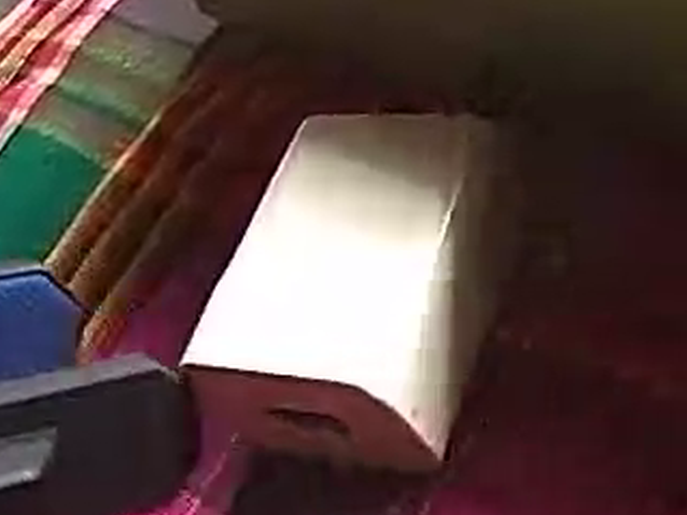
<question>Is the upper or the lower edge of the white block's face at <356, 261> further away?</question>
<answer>Upper.</answer>
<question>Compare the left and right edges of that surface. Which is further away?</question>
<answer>Left.</answer>
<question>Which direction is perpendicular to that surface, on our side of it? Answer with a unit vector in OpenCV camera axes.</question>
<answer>[-0.43, -0.61, -0.67]</answer>
